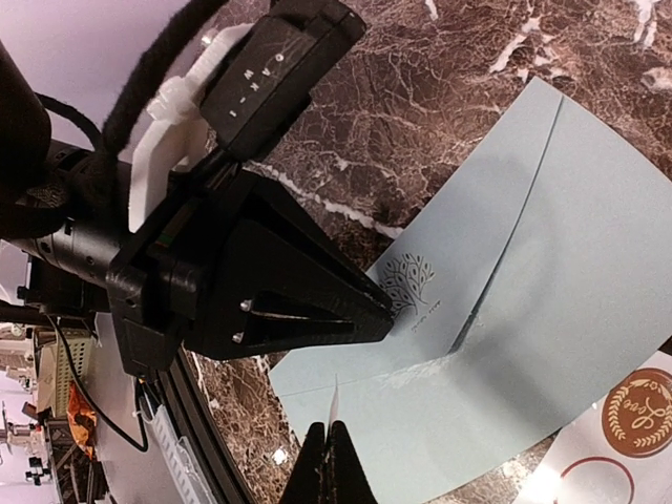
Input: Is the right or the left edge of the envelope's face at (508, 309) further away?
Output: The left edge.
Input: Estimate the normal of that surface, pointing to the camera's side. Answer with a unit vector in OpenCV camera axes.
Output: [-0.66, -0.15, -0.73]
